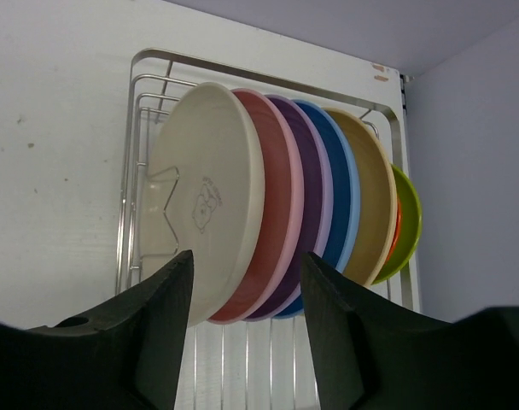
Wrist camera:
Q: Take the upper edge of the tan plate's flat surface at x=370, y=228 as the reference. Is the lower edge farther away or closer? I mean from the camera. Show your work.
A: Normal (right, down, forward): x=-0.79, y=-0.16, z=-0.59
Result: Closer.
